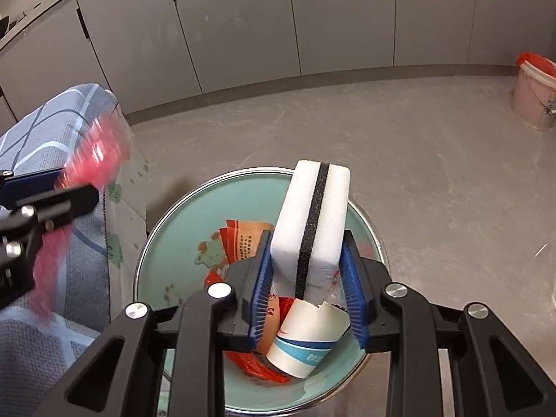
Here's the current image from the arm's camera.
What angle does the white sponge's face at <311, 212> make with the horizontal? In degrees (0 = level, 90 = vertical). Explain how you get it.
Normal (right, down, forward): x=-0.03, y=-0.63, z=-0.77
Up: x=-0.17, y=-0.58, z=-0.79
Result: 9°

